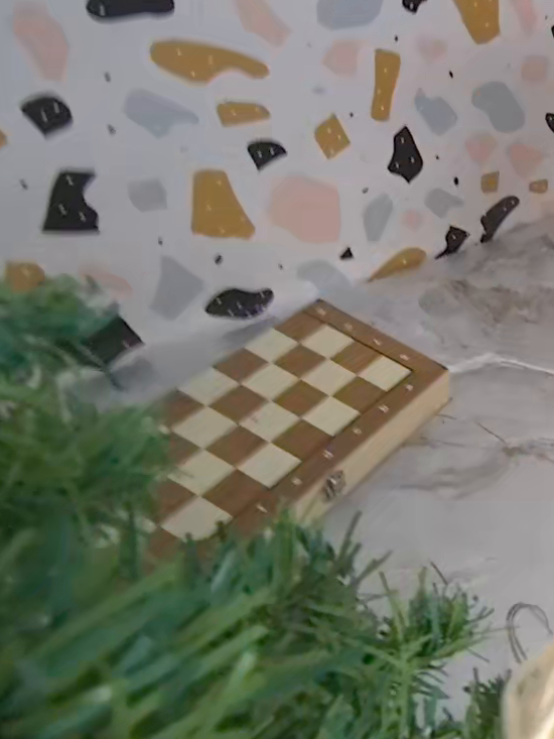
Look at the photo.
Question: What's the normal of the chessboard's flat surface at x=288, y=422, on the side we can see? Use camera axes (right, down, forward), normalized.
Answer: [-0.17, -0.73, -0.67]

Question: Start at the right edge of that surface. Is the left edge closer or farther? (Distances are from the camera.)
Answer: Farther.

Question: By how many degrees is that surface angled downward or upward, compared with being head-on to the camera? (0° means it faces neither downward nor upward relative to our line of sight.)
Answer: Up by 44 degrees.

